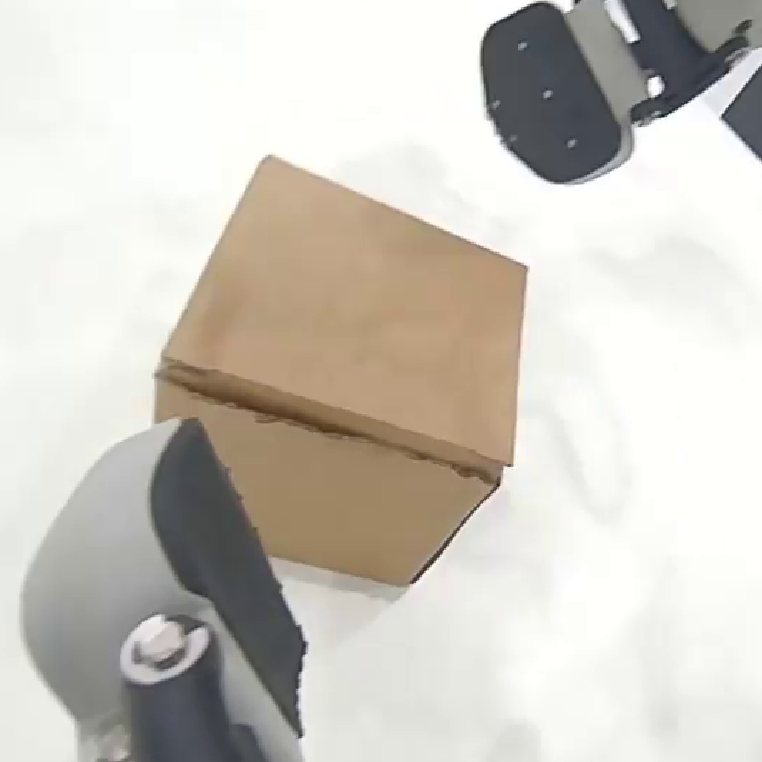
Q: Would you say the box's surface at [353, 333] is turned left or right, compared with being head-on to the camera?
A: Right
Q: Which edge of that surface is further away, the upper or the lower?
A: The upper edge
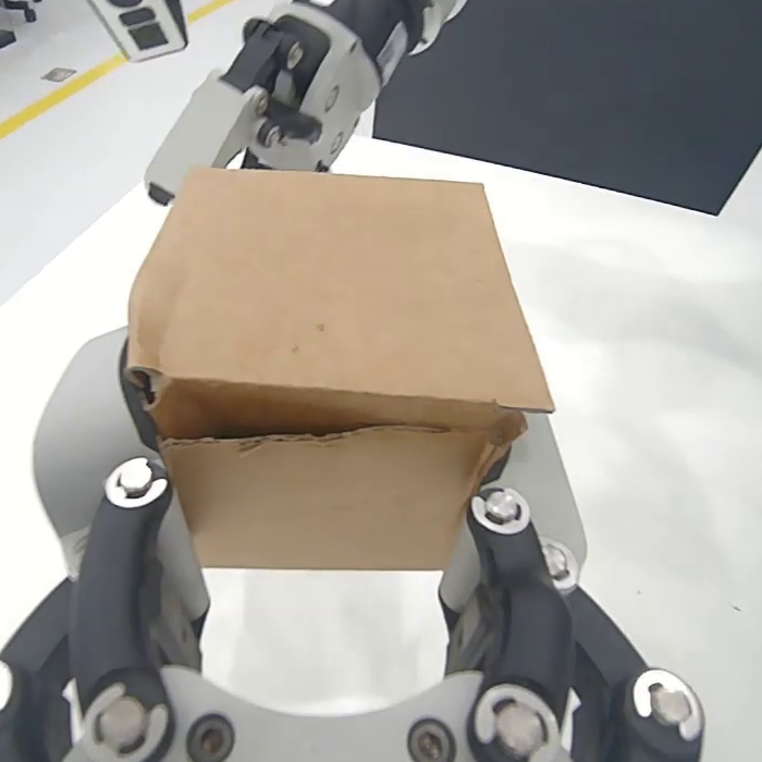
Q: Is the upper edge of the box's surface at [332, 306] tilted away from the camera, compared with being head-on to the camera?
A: Yes
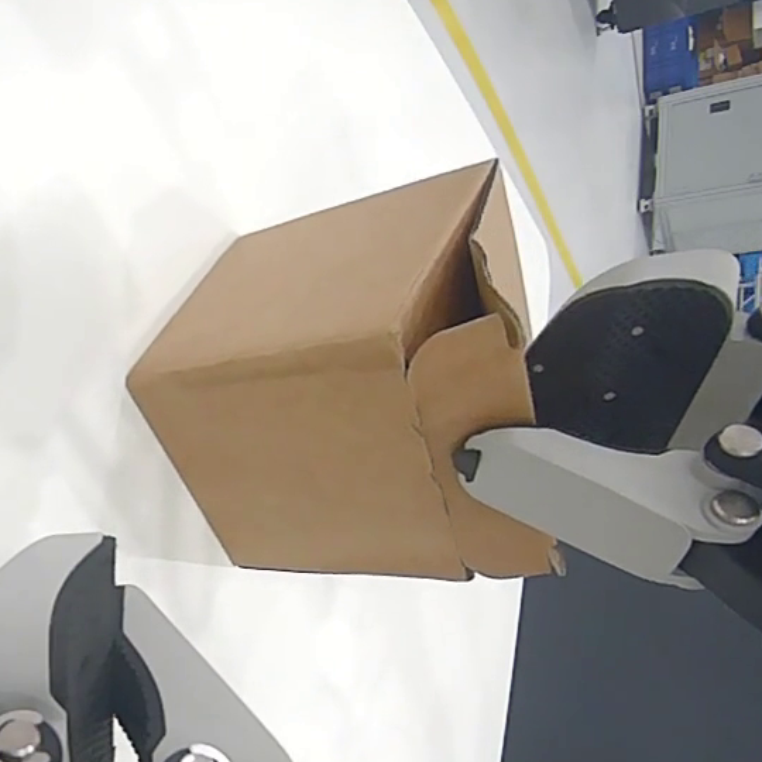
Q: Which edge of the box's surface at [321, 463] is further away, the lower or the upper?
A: The lower edge
